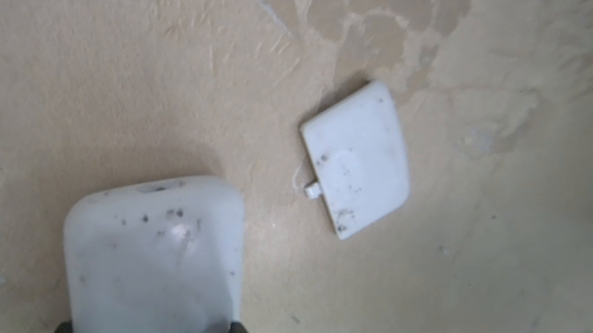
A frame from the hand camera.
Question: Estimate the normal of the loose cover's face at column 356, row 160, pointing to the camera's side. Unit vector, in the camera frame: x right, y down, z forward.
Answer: (0.57, 0.28, -0.77)

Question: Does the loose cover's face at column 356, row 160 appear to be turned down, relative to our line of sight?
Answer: Yes.

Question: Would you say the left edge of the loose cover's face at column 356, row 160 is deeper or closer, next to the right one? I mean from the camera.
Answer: Closer.

